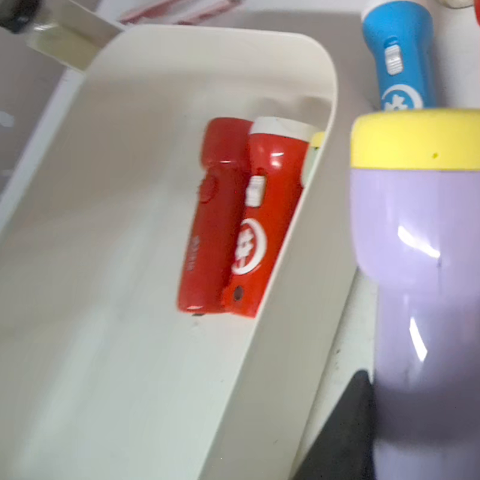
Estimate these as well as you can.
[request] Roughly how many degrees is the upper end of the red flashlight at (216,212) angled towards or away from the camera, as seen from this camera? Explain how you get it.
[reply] Ends: upper (233,117); lower (198,314)
Axis, lower to upper (right, down, forward): x=0.12, y=-0.99, z=0.07
Result: 7 degrees away
